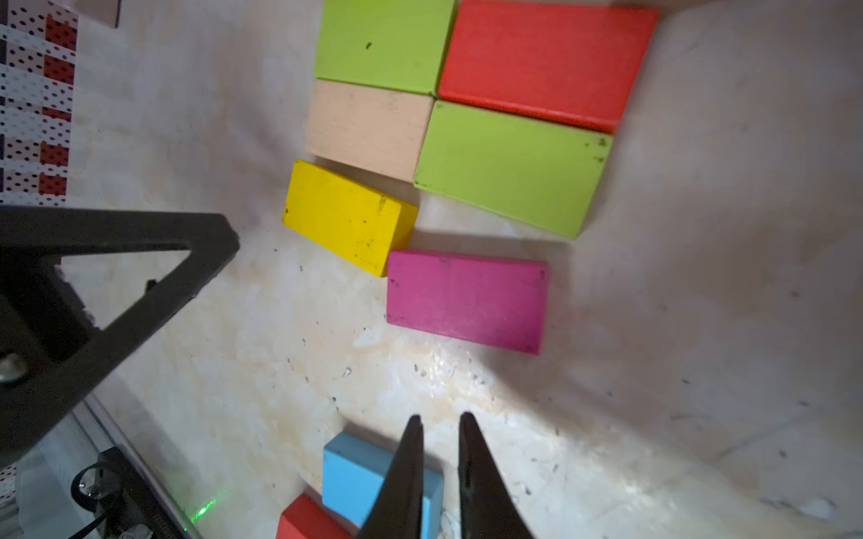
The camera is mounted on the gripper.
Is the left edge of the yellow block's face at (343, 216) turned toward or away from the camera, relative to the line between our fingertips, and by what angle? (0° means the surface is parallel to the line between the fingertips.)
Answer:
Away by 24 degrees.
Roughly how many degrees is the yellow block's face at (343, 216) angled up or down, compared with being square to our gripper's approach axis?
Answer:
Up by 21 degrees.
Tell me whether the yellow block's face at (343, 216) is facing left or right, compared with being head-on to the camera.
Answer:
Left.
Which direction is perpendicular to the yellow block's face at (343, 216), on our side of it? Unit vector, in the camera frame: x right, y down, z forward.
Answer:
(-0.41, 0.10, -0.90)
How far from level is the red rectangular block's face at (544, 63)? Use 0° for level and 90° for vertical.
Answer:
1 degree.
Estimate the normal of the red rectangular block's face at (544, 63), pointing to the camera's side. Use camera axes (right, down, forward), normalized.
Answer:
(-0.42, 0.10, -0.90)
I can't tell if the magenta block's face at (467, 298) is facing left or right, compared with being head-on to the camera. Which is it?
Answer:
Left.
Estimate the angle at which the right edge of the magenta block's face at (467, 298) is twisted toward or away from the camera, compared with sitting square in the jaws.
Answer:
Toward by 24 degrees.
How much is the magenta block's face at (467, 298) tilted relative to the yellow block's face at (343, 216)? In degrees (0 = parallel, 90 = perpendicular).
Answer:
1 degree.
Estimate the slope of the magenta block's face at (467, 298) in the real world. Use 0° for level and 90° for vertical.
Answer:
1 degree.
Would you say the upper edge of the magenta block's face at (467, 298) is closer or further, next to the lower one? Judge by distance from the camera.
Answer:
Closer.
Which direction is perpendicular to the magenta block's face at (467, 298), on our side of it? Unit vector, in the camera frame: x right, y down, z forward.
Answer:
(-0.42, 0.09, -0.90)
